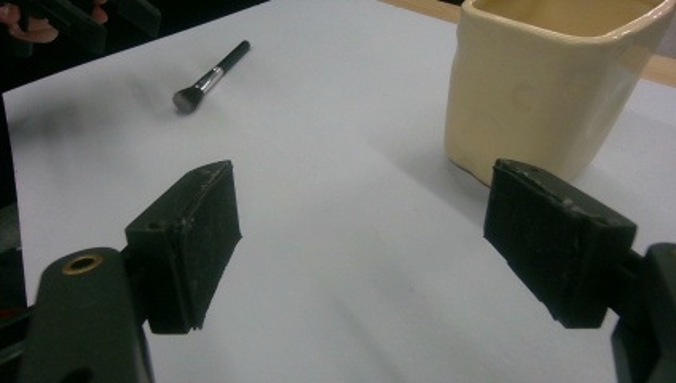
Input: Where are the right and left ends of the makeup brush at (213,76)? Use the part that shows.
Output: (248,42) and (178,110)
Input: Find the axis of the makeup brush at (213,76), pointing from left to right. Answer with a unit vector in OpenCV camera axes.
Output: (0.22, -0.69, 0.69)
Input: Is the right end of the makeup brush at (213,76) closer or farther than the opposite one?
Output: Farther.
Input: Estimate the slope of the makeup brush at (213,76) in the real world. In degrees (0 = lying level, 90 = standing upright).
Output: 2°.
